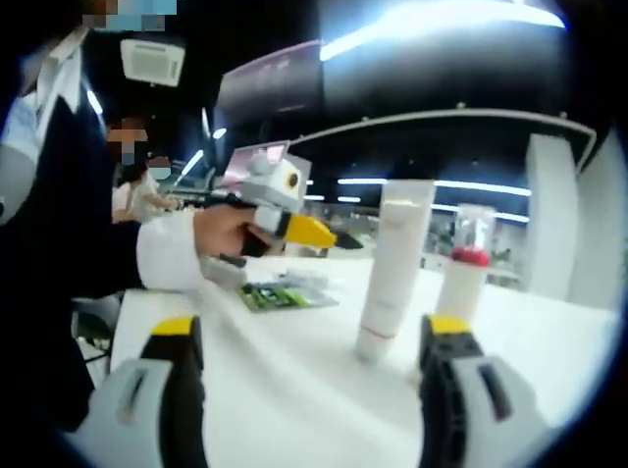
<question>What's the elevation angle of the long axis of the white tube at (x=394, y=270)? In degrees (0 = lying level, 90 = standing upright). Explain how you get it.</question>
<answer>Ends: lower (x=367, y=360); upper (x=408, y=177)
Axis, upper to lower (right, down, forward): (-0.19, 0.98, 0.00)
Up: (0.18, -0.98, -0.05)
Result: 87 degrees</answer>
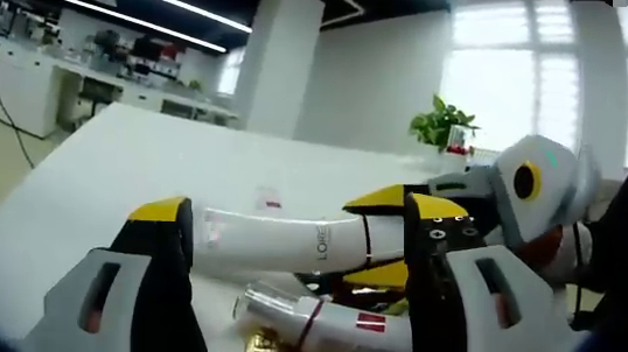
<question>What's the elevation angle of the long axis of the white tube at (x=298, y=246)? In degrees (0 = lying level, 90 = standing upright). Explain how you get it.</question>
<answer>Ends: right (x=404, y=236); left (x=191, y=237)
Axis, left to right (right, down, forward): (0.99, 0.00, 0.12)
Up: (0.23, -0.95, -0.21)
Result: 12 degrees</answer>
